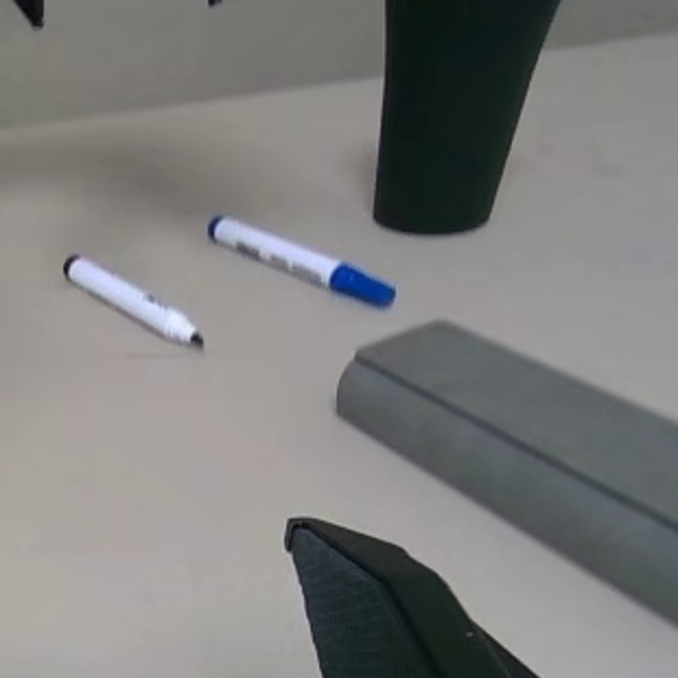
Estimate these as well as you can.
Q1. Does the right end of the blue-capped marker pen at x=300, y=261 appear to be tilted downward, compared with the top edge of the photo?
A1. yes

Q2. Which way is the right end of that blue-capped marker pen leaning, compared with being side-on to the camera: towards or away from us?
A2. towards

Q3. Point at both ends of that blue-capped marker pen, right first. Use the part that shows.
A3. x=394, y=299 and x=209, y=224

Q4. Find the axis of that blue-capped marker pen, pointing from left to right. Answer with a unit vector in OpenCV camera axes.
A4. (0.71, 0.37, -0.60)

